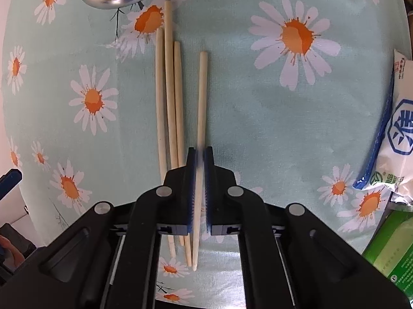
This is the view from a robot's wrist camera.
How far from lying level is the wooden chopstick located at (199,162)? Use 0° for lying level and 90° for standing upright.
0 degrees
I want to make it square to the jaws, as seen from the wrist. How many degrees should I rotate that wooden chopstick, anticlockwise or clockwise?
turn it anticlockwise by 2 degrees
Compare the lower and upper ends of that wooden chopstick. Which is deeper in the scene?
lower
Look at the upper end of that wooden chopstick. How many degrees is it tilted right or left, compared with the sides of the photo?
right by 2 degrees
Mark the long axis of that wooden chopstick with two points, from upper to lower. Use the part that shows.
(204,51) and (194,270)
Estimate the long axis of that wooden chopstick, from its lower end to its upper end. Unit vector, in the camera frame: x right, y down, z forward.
[0.05, -0.93, -0.35]
